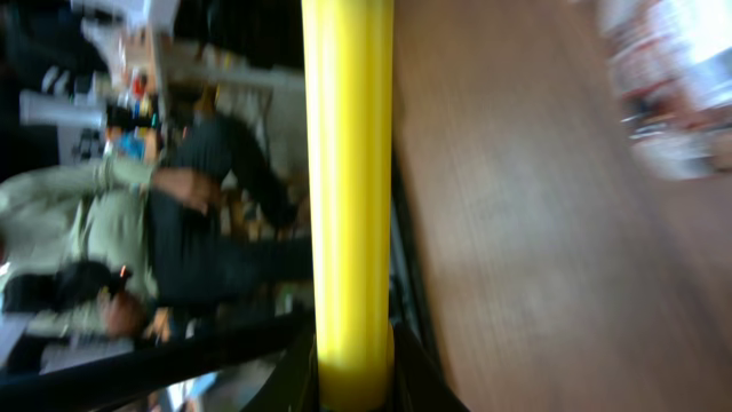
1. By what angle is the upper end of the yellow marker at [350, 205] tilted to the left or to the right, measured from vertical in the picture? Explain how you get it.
Ends: upper [347, 0]; lower [354, 410]
Result: 1 degree to the left
